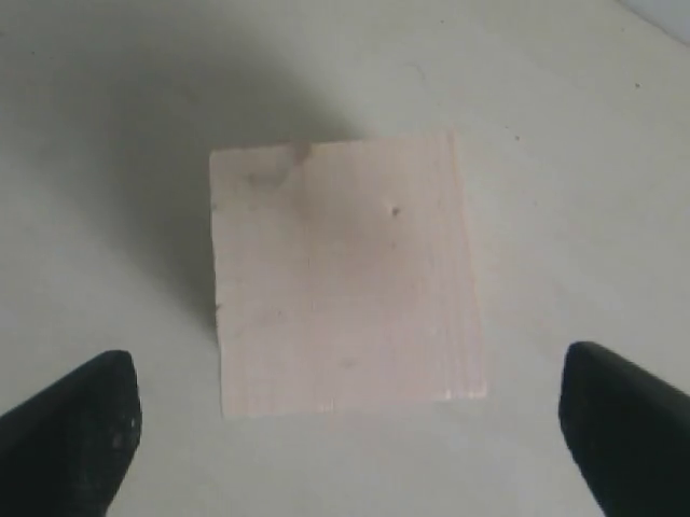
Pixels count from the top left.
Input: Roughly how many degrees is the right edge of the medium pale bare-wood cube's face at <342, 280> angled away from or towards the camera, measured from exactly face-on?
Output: 1 degree away.
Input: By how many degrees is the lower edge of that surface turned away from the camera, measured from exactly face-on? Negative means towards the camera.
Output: -5
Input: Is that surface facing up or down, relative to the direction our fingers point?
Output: Up.
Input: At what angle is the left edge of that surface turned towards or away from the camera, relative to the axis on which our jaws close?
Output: 0 degrees.
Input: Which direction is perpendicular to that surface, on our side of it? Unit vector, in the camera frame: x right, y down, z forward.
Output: x=0.02, y=-0.12, z=-0.99
